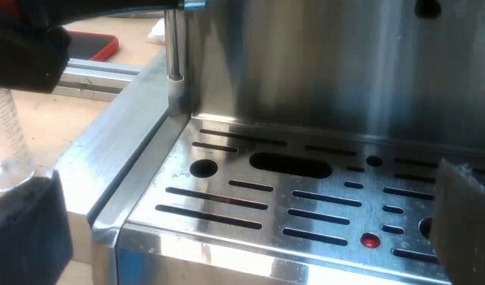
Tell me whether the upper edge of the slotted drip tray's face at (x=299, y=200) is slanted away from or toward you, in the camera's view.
Away.

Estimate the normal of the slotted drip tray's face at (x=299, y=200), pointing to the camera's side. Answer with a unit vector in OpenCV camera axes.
[-0.03, -0.79, -0.62]

